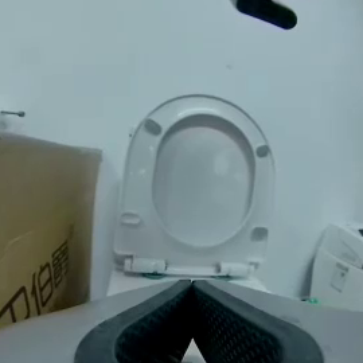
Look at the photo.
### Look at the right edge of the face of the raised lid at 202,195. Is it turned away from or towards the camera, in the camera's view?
away

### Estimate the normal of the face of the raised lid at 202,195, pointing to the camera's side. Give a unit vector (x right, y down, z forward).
x=0.18, y=-0.06, z=-0.98

